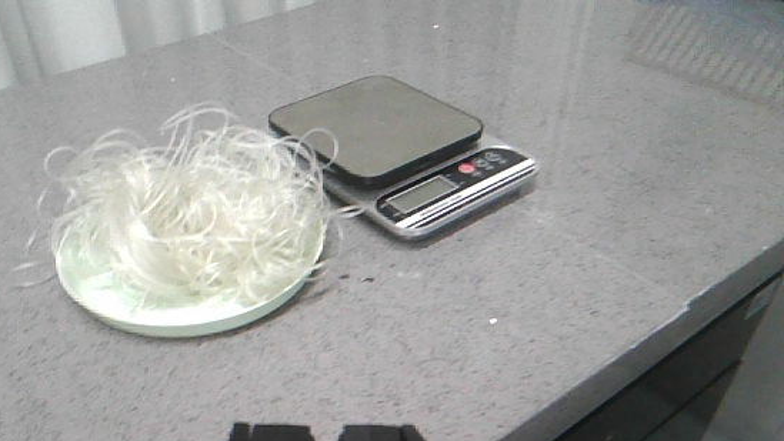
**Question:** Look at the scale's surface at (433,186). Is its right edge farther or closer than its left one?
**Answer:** Farther.

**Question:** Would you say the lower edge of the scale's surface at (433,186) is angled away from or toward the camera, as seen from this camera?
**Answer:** Toward.

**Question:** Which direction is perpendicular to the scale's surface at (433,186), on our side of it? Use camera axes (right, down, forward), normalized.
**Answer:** (0.09, -0.78, -0.62)

